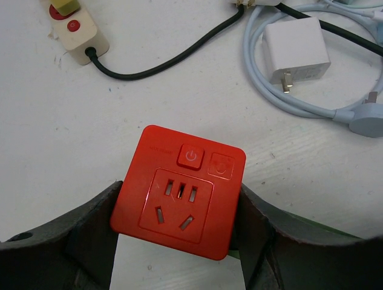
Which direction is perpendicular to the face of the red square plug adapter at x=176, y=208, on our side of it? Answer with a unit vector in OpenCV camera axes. x=0.03, y=-0.33, z=-0.94
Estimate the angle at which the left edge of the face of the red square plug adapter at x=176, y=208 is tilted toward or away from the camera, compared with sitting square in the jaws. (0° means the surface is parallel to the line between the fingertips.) Toward the camera by 1 deg
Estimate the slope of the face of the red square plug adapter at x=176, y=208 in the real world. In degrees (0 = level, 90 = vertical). 11 deg
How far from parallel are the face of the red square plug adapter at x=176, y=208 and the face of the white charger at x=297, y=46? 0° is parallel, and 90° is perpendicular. 12 deg
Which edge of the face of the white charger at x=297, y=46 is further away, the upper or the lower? The upper edge
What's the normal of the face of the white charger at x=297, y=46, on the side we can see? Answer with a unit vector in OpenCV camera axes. x=-0.16, y=-0.25, z=-0.95
